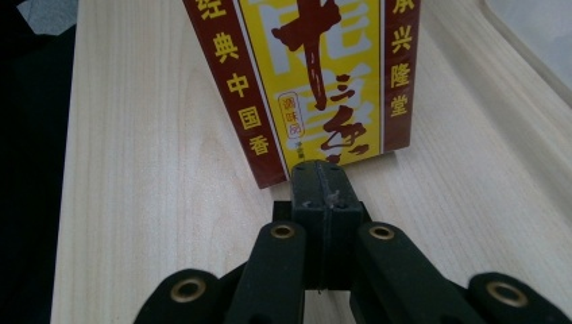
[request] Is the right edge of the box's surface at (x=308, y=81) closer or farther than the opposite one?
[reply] farther
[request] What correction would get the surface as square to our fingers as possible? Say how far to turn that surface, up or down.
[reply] turn it up by 20 deg
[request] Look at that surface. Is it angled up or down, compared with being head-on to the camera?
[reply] down
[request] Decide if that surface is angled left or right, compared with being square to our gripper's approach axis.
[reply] right
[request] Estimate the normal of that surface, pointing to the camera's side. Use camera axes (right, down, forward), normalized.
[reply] [0.15, 0.61, -0.78]
